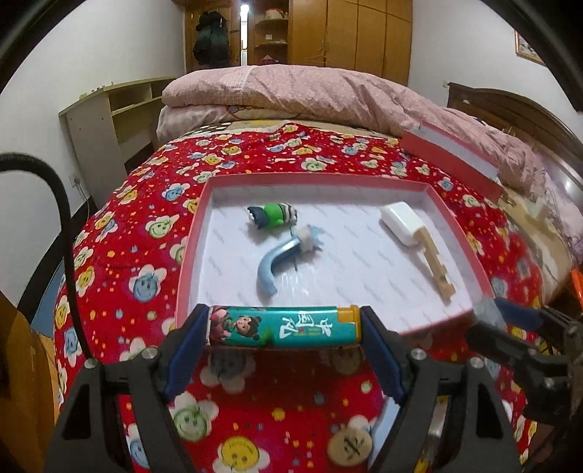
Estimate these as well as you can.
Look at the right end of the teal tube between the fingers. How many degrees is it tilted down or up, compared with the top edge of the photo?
1 deg down
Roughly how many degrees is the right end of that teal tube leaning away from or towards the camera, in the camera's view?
1 deg towards
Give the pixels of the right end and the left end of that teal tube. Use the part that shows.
361,326 and 208,324
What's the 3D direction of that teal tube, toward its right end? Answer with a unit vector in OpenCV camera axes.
[1.00, 0.00, 0.01]
